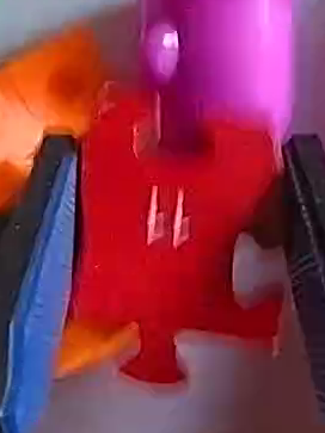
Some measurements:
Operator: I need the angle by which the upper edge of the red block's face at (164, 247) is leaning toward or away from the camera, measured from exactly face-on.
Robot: Away from the camera by 6°
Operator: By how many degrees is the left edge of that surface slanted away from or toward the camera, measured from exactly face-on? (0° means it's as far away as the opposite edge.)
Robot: 0°
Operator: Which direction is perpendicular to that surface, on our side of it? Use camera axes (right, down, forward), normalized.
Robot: (-0.01, -0.15, -0.99)
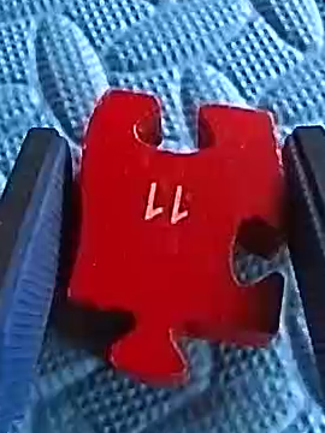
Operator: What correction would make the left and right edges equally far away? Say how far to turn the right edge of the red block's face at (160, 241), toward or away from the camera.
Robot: Turn it away from the camera by 6°
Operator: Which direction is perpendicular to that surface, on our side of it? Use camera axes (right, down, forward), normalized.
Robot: (-0.10, -0.22, -0.97)
